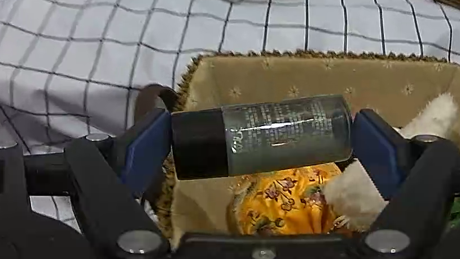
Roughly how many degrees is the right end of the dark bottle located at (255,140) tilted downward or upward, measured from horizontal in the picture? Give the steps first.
Ends: right (353,126); left (156,151)
Result: up by 7 deg
